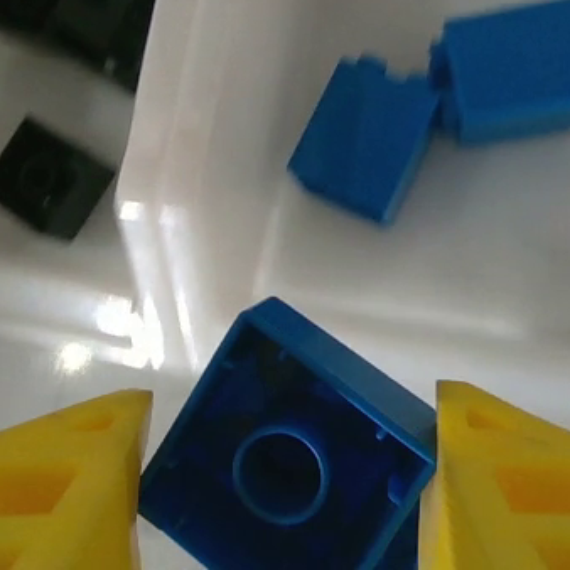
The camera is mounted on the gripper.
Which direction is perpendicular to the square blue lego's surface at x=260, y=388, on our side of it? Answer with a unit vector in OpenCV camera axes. [-0.21, 0.02, -0.98]
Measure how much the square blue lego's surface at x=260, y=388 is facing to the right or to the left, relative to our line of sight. left by 15°
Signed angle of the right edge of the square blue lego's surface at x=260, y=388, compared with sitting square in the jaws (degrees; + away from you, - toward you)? -12
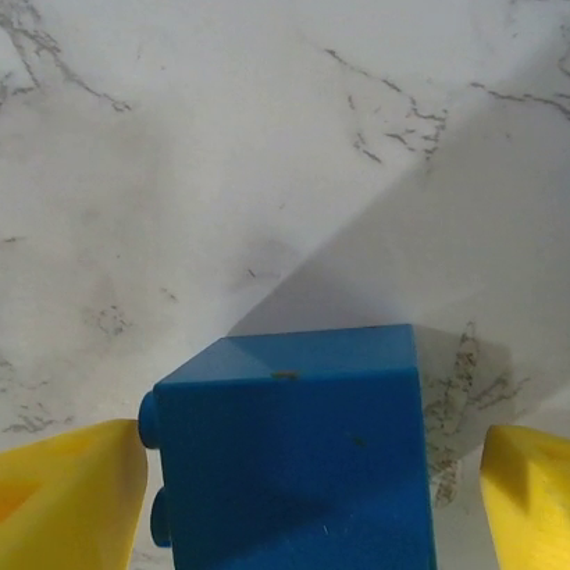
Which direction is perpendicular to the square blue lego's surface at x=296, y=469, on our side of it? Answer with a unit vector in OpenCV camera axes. [-0.17, 0.11, -0.98]
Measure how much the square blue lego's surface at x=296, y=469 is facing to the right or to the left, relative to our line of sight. left by 10°
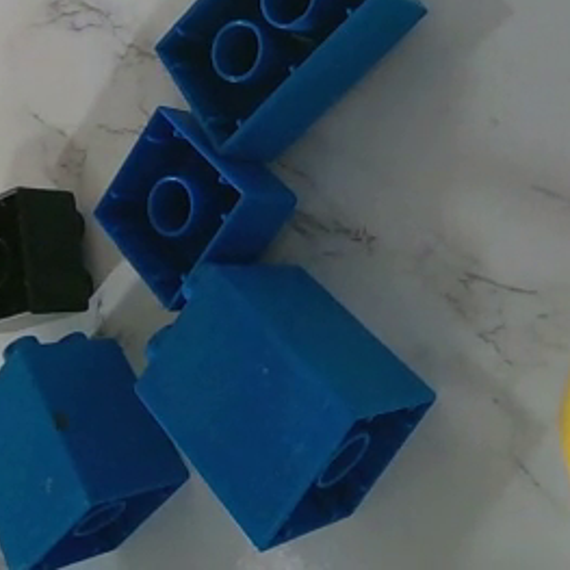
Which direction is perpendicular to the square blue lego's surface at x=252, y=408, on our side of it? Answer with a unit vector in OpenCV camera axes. [-0.53, 0.02, -0.85]
